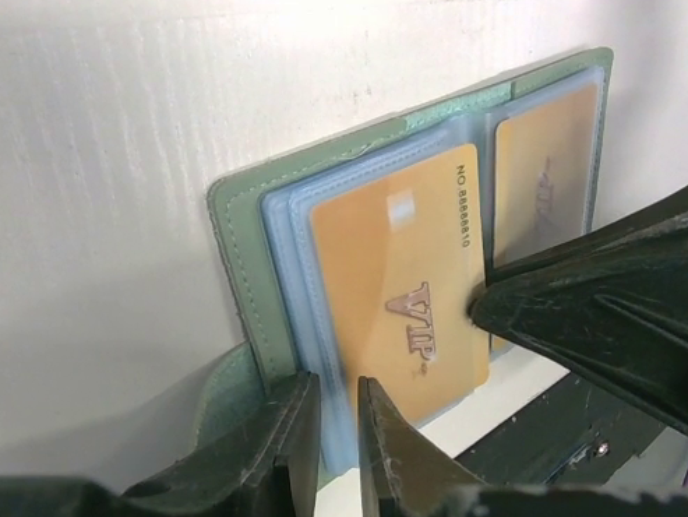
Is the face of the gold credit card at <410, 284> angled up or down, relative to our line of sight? down
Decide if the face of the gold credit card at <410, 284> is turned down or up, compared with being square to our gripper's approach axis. up
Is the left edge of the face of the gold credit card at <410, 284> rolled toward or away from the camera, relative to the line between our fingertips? toward
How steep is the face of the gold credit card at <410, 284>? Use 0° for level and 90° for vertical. 4°
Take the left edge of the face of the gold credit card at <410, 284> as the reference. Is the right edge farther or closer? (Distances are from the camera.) farther
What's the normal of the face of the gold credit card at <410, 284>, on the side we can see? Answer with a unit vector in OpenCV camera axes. [0.58, 0.23, -0.78]
